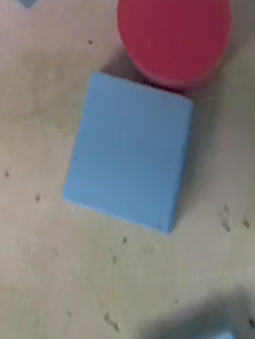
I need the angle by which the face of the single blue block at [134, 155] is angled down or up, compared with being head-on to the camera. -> 2° up
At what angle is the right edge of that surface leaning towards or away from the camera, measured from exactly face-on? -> 5° towards
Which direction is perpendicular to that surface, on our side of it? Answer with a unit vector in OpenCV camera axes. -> (-0.09, -0.02, -1.00)
